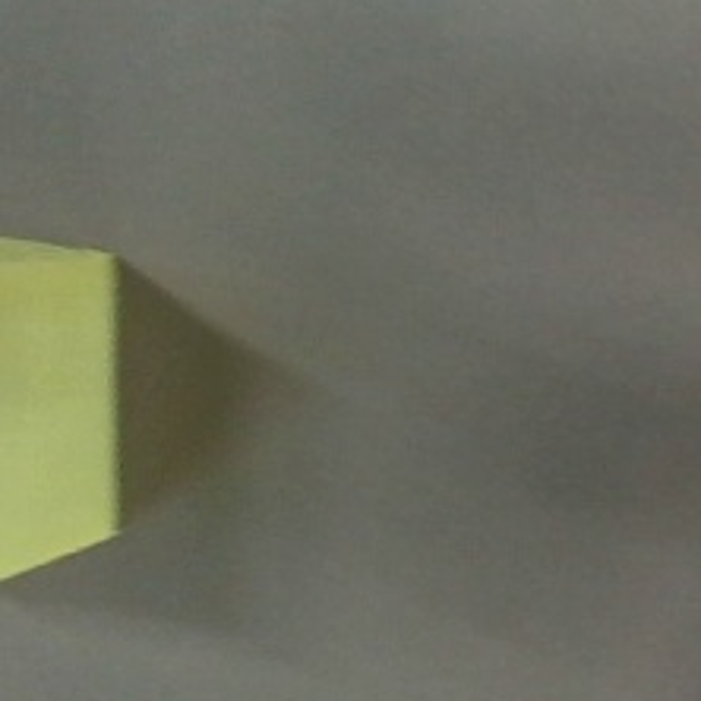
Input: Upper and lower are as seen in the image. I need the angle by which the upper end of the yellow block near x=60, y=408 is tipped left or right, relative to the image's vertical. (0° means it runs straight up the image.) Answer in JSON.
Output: {"direction": "left", "degrees": 1}
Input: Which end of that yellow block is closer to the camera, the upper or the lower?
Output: the upper end
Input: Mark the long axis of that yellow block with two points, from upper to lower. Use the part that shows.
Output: x=57, y=244 and x=63, y=572
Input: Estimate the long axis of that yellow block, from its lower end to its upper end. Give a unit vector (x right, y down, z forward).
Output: (0.03, -0.98, -0.21)
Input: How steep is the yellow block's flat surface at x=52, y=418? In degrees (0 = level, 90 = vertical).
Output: 90°
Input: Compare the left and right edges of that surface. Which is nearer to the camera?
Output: the left edge
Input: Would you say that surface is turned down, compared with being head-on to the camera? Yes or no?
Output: yes
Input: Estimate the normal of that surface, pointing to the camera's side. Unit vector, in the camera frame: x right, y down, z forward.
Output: (0.86, 0.14, -0.50)
